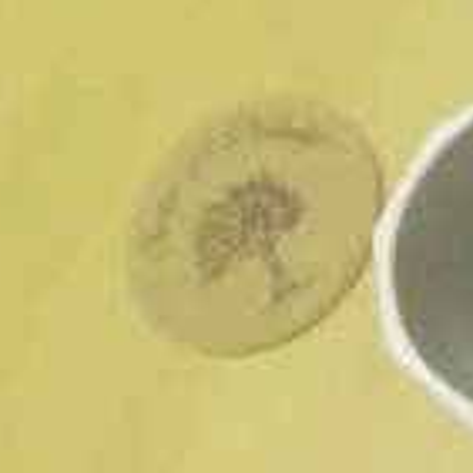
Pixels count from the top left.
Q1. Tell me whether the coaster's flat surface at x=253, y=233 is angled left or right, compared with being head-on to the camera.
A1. Left.

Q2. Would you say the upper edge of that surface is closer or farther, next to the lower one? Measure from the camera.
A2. Farther.

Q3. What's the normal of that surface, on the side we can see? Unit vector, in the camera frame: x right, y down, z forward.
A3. (-0.50, -0.41, -0.76)

